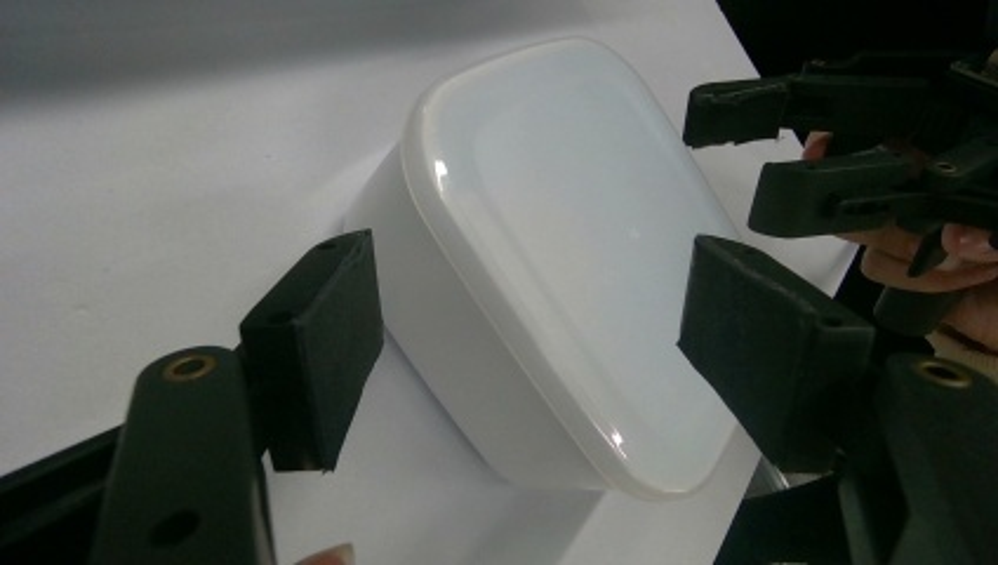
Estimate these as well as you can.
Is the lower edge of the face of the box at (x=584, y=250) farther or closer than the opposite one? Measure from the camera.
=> Closer.
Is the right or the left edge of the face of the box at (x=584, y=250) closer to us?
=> Left.
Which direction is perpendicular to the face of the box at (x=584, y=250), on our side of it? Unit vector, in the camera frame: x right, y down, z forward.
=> x=0.60, y=-0.32, z=-0.73
